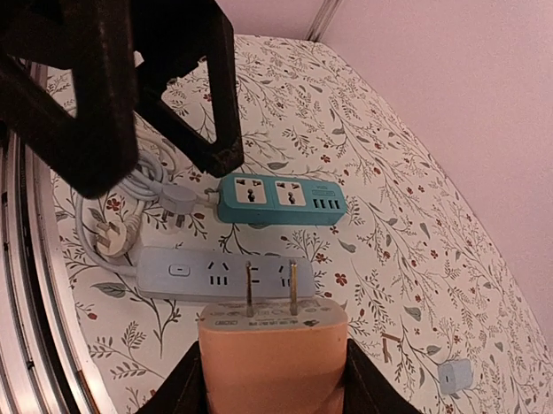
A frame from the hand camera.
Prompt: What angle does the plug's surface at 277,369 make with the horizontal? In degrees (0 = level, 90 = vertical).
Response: 40 deg

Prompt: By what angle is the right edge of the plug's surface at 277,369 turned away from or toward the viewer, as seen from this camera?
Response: 6 deg away from the viewer

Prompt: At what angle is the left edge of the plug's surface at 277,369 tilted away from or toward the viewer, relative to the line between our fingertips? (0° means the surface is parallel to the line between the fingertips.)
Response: 4 deg toward the viewer

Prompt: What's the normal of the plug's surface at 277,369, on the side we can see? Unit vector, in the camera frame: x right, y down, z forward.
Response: x=0.08, y=0.03, z=-1.00

